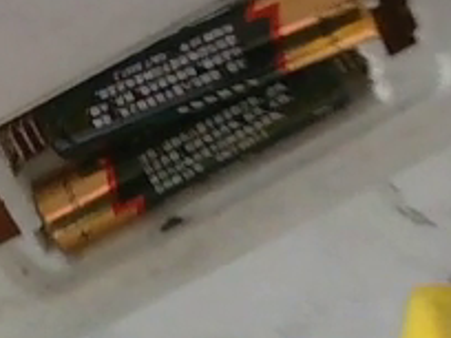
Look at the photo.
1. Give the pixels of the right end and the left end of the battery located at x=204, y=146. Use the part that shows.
x=367, y=68 and x=41, y=224
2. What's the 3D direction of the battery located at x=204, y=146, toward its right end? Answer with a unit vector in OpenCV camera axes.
[0.90, -0.44, 0.00]
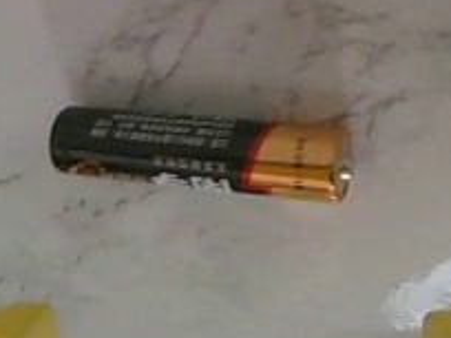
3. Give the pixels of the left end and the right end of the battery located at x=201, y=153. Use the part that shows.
x=51, y=133 and x=351, y=173
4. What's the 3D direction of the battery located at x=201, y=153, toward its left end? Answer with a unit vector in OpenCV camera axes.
[-0.92, -0.13, 0.36]
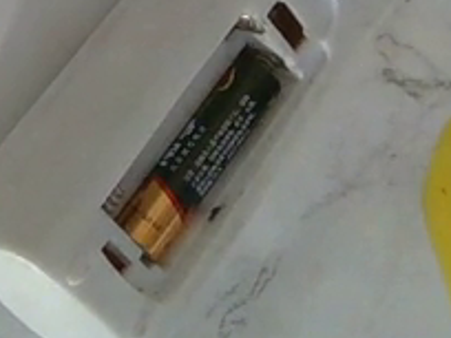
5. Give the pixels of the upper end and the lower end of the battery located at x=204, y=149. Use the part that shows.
x=273, y=54 and x=133, y=246
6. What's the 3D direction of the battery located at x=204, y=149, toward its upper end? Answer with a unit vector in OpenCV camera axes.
[0.56, -0.77, 0.29]
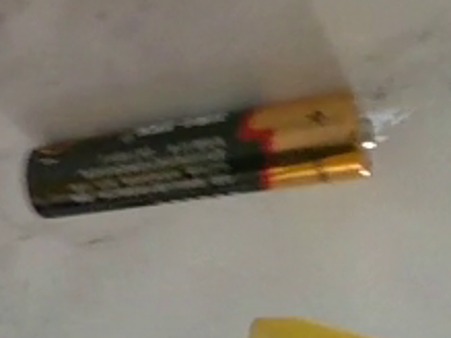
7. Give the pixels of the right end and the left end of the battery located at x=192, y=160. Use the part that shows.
x=370, y=135 and x=26, y=183
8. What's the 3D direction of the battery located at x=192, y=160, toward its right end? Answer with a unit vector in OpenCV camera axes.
[0.97, -0.15, -0.18]
